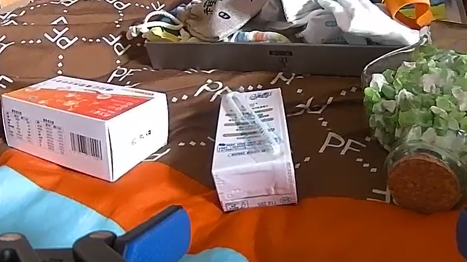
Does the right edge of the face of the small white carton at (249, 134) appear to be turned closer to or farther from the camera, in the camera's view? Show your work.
Normal (right, down, forward): x=-0.16, y=-0.85, z=-0.50
Result: closer
